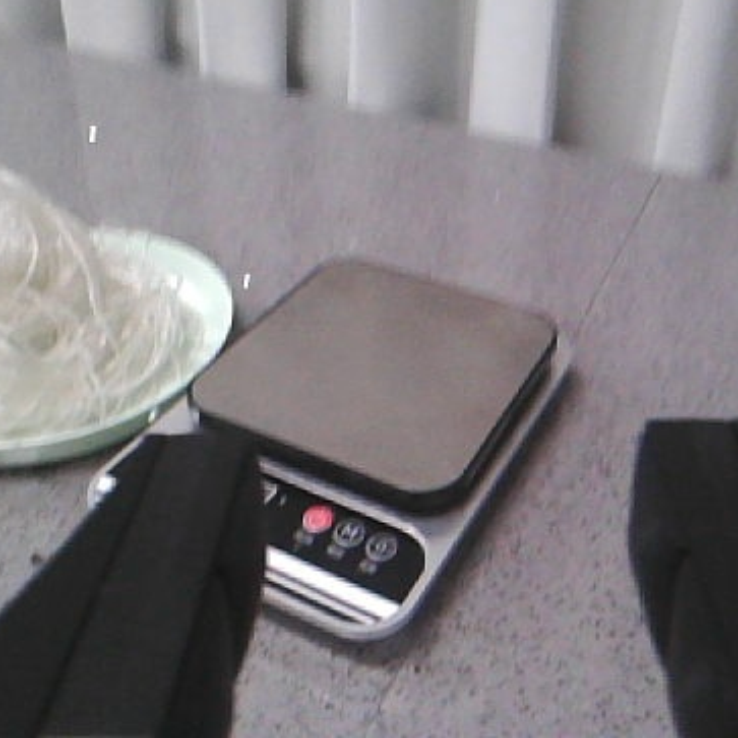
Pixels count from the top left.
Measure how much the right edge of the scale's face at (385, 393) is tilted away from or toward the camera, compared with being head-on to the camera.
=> 0°.
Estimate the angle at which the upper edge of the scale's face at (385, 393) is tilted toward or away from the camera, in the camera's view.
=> 51° away.
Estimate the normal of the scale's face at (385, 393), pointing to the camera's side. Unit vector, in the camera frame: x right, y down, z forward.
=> x=-0.01, y=-0.79, z=-0.62
